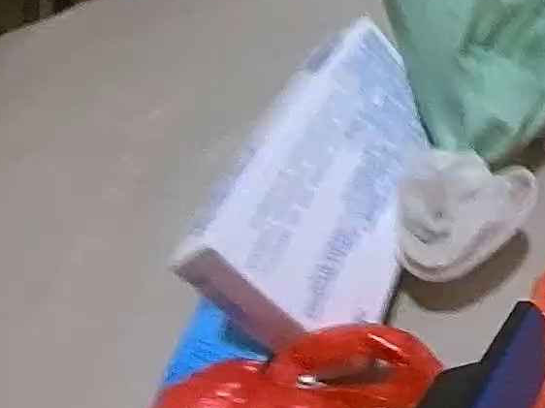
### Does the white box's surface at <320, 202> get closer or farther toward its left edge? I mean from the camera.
Closer

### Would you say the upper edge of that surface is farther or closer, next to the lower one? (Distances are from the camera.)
Farther

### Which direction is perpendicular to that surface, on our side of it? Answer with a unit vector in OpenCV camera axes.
[0.46, -0.26, -0.85]

